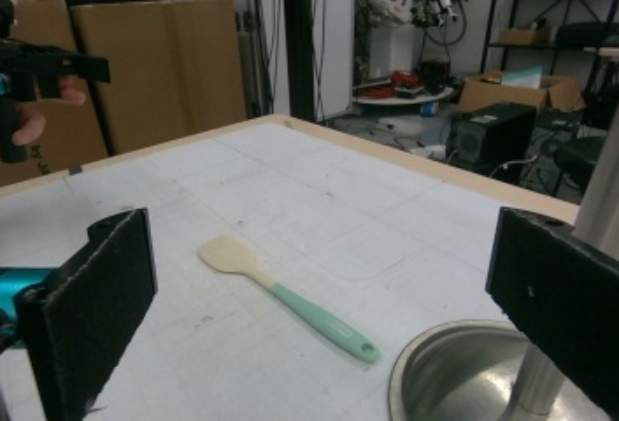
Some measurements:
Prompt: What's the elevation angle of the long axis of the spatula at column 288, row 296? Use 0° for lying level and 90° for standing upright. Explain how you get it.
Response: Ends: right column 376, row 359; left column 207, row 238
Axis, left to right (right, down, forward): [0.70, 0.32, -0.64]
Up: [-0.03, -0.88, -0.48]
Result: 0°

